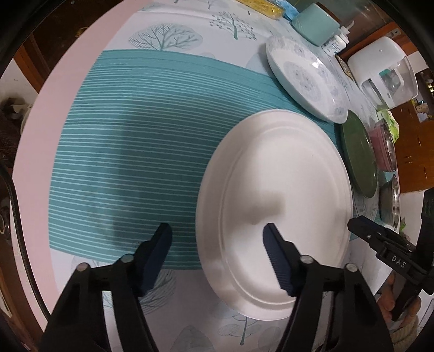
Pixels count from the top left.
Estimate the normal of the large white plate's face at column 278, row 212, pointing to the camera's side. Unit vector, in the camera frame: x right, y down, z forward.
[0.32, -0.15, -0.93]
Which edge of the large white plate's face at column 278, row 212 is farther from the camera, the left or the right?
Right
